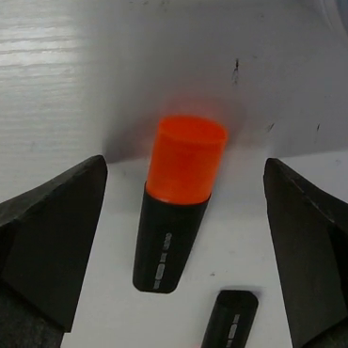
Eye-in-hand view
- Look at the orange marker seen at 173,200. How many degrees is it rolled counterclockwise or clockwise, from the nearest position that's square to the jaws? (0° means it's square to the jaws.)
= 12° CW.
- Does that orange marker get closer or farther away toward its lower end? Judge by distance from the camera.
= Farther away.
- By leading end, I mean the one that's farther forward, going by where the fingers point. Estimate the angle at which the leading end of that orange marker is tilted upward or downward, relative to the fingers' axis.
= 73° up.
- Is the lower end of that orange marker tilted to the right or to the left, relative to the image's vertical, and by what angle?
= 13° left.
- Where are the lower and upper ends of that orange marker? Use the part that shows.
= 151,292 and 193,115
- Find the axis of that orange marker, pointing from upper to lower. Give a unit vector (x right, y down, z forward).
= x=-0.17, y=0.73, z=0.66
